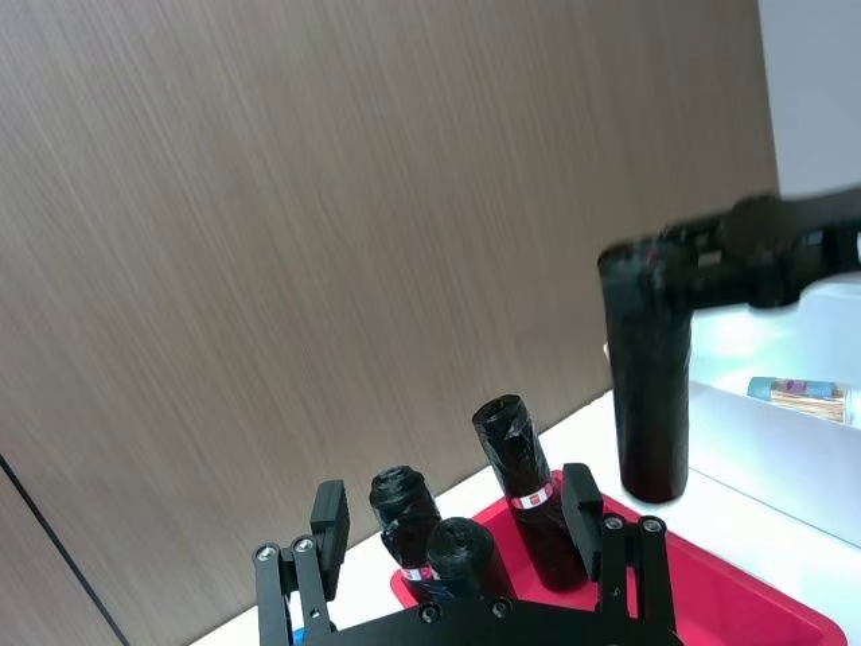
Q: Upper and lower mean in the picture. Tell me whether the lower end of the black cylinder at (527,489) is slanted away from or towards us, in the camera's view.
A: away
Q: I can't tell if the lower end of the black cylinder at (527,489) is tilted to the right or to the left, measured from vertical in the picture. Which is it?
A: right
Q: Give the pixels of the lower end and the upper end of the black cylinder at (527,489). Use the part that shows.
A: (567,589) and (492,400)
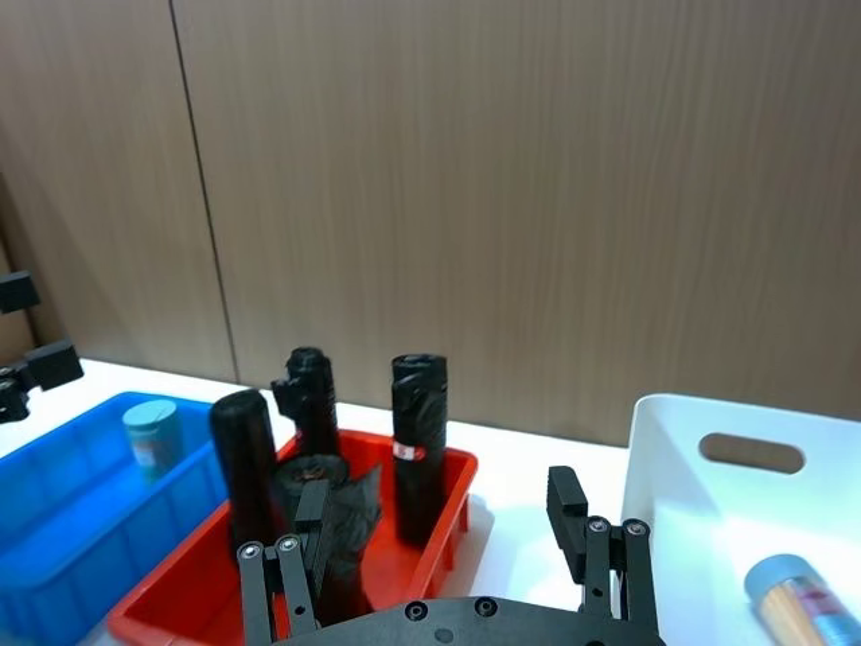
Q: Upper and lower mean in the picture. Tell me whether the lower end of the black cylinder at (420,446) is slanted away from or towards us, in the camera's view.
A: away
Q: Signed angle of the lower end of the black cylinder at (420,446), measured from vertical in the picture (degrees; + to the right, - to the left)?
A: -1
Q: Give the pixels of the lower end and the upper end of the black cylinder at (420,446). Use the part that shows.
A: (418,544) and (422,354)
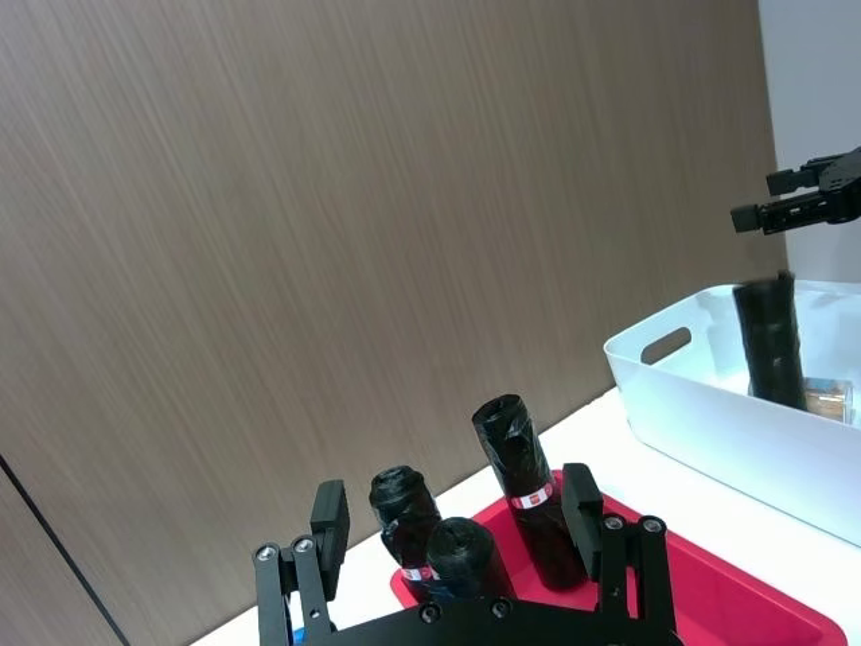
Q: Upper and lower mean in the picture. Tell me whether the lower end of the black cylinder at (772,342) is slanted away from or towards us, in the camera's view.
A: away
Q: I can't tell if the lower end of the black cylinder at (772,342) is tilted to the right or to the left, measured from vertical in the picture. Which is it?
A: right
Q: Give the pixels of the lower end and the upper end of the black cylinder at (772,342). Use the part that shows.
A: (784,410) and (761,275)
